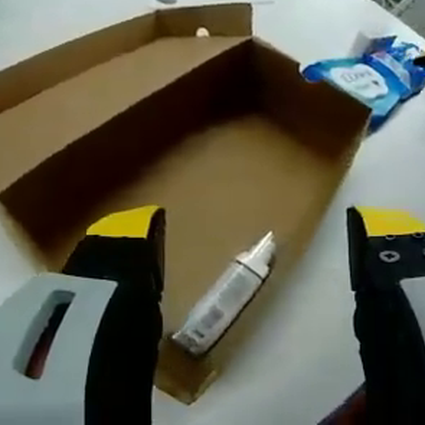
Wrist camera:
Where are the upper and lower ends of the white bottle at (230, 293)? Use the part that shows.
(275, 235) and (181, 347)
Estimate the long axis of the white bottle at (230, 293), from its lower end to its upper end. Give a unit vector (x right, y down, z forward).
x=0.62, y=-0.64, z=0.46
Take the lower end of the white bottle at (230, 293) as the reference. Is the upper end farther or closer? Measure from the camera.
farther
